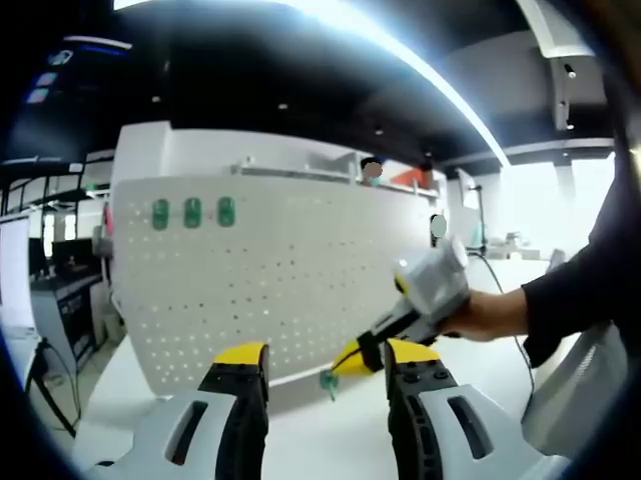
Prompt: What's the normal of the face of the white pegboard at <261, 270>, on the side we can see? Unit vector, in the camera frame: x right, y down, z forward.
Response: (0.51, 0.01, -0.86)

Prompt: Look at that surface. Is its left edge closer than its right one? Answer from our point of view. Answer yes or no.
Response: yes

